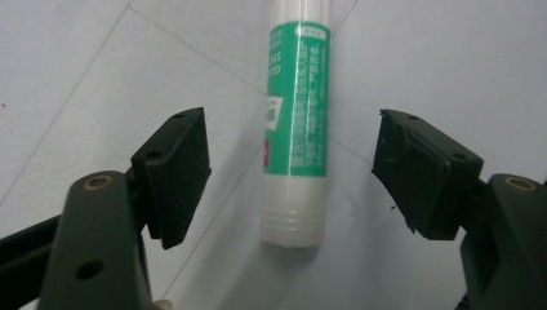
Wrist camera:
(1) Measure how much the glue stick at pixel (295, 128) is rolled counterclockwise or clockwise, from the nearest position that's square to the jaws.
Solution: clockwise by 3 degrees
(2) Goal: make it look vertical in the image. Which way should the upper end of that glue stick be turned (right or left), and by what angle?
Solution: turn it left by 3 degrees
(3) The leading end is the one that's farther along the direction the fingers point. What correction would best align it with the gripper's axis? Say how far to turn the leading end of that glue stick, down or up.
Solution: turn it down by 73 degrees
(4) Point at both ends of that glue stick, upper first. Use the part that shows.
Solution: (301, 0) and (290, 247)
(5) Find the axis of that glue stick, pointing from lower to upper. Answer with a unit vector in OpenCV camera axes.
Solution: [0.04, -1.00, -0.01]
